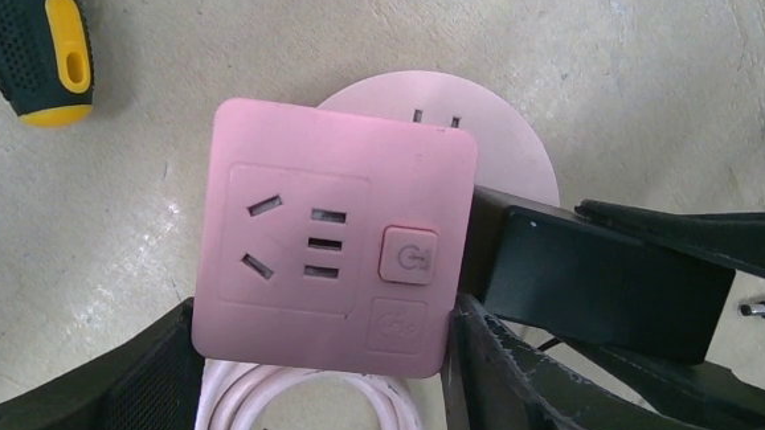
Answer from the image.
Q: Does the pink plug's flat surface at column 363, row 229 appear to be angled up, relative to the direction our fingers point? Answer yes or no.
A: yes
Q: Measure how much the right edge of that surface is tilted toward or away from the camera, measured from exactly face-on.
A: 5 degrees away from the camera
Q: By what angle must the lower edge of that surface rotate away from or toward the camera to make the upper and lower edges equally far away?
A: turn it 7 degrees toward the camera
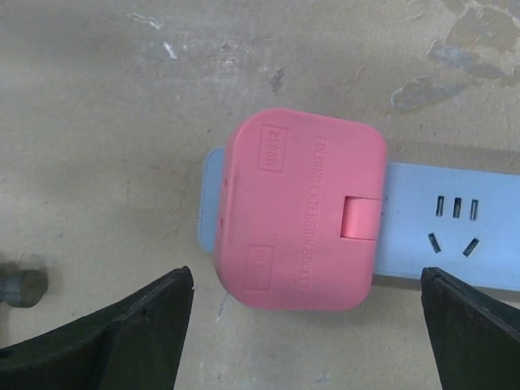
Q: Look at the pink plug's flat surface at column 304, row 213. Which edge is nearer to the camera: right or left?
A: the left edge
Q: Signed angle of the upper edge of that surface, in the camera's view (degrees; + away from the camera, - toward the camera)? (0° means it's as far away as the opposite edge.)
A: -4
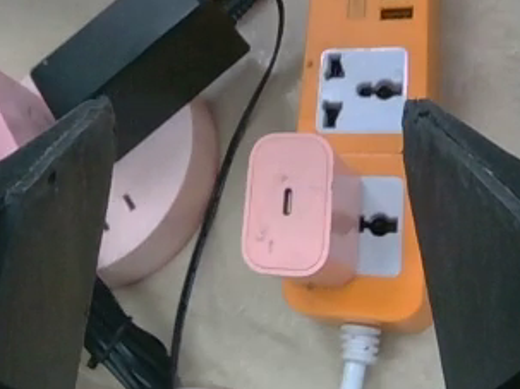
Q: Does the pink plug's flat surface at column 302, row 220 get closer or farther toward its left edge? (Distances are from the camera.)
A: farther
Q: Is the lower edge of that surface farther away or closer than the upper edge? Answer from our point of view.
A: closer
